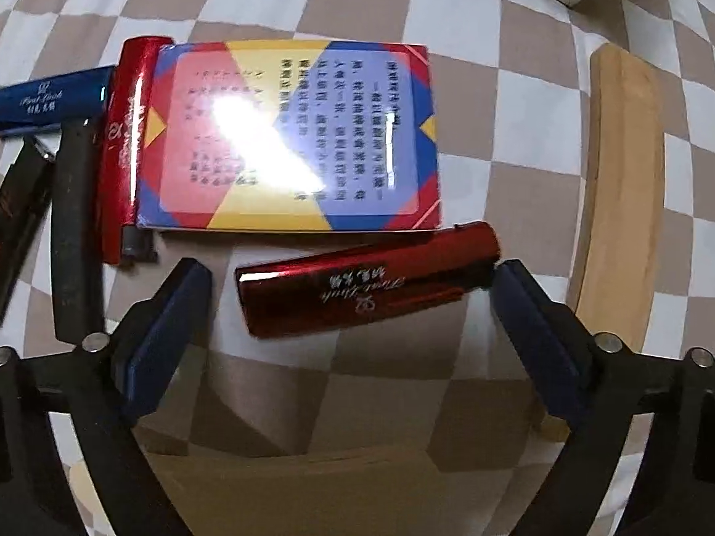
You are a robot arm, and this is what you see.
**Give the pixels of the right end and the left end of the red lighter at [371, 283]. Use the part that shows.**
[499, 249] and [240, 307]

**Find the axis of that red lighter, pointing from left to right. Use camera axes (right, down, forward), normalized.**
x=0.97, y=-0.20, z=0.12

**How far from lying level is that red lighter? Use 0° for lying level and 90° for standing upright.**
2°.

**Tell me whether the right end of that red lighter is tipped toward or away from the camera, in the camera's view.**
Away from the camera.

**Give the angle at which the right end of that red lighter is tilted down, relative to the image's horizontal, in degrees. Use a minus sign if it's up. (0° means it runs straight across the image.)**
-12

